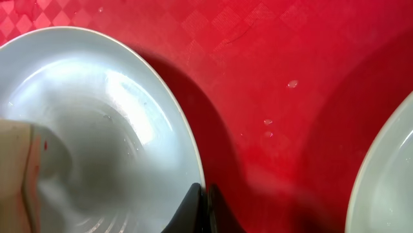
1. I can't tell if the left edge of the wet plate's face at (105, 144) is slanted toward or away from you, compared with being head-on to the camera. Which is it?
away
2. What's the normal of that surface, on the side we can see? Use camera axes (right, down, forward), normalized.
x=-0.26, y=-0.01, z=-0.97
